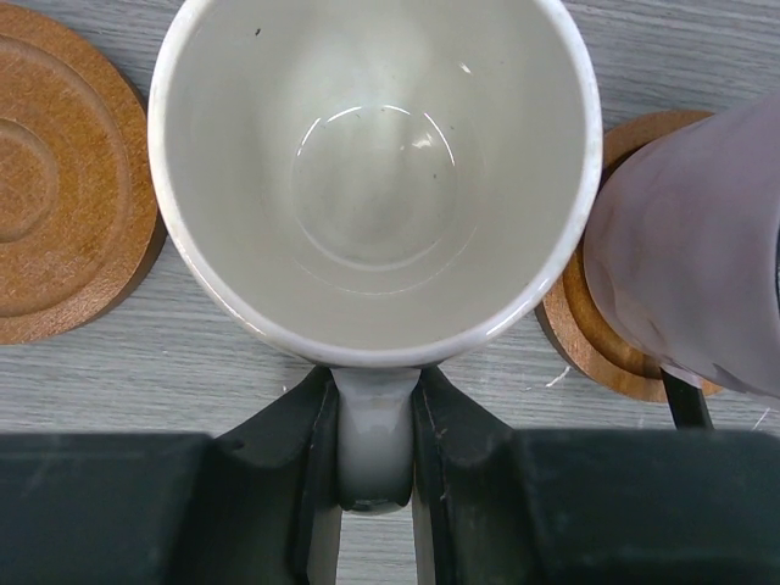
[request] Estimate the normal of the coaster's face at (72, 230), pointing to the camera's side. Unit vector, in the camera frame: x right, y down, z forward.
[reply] x=0.01, y=0.03, z=-1.00
